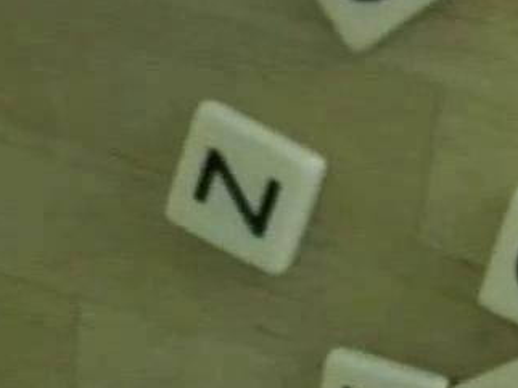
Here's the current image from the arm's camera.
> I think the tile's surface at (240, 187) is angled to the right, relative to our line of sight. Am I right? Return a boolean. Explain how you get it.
Normal (right, down, forward): (-0.47, 0.14, -0.87)
Result: false
